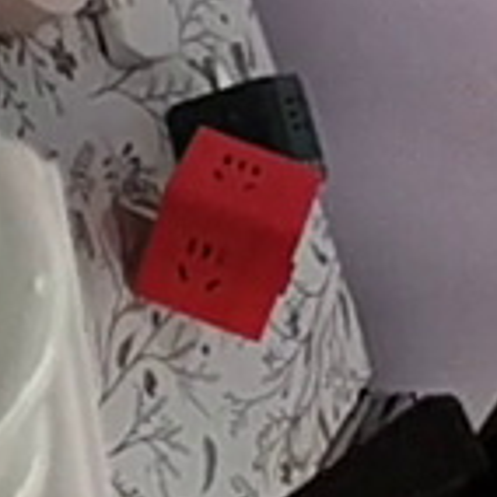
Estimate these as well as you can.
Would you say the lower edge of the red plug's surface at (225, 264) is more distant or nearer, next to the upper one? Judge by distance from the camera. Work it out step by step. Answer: Normal (right, down, forward): (-0.10, 0.41, -0.91)
Result: More distant.
